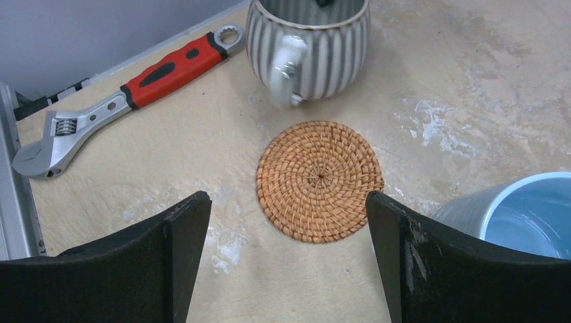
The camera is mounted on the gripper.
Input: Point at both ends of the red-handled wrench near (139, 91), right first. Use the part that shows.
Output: (243, 32) and (10, 165)
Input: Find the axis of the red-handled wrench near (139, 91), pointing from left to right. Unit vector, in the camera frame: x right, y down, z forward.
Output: x=0.85, y=-0.53, z=0.07
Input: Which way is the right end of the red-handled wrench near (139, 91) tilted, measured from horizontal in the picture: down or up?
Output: up
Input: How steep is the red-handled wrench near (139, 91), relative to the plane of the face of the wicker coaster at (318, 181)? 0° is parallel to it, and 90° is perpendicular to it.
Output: 0°
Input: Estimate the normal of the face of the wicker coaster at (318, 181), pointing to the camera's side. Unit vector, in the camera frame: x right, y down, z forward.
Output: x=-0.12, y=-0.33, z=-0.94
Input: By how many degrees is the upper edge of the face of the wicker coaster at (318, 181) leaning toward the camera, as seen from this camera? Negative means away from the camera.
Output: -15
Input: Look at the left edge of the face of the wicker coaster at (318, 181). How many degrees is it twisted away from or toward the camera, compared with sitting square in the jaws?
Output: away by 6°
